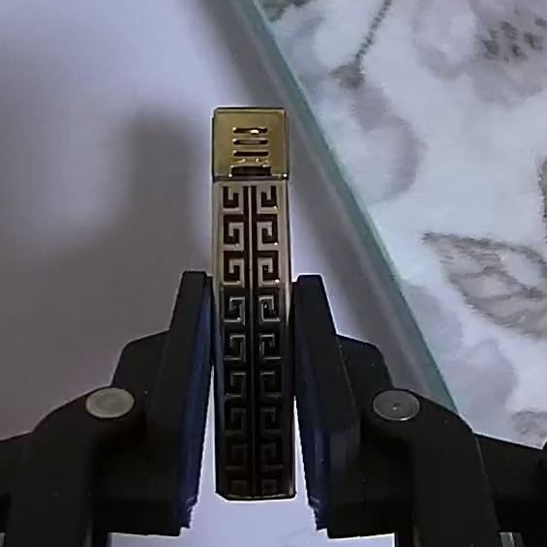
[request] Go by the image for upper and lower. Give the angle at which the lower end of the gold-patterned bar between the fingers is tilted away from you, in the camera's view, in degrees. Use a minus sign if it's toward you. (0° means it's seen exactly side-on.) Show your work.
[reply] Ends: lower 258,499; upper 247,107
Axis, upper to lower (right, down, forward): [0.04, 0.99, -0.12]
Result: -4
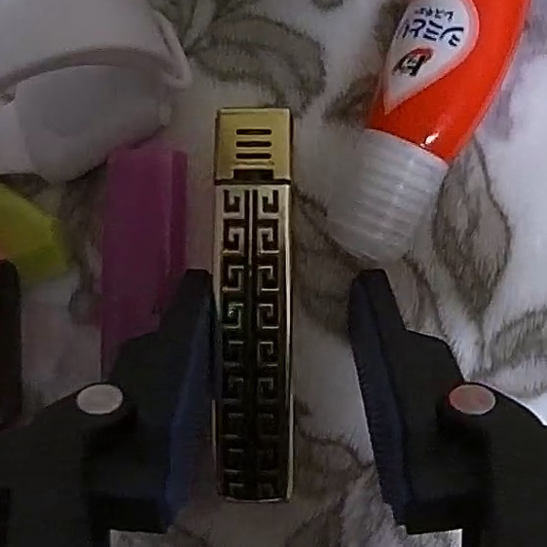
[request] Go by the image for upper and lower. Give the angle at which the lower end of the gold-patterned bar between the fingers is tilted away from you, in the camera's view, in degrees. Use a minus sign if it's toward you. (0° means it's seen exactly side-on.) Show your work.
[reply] Ends: lower 255,501; upper 254,108
Axis, upper to lower (right, down, forward): [0.00, 1.00, 0.03]
Result: 5
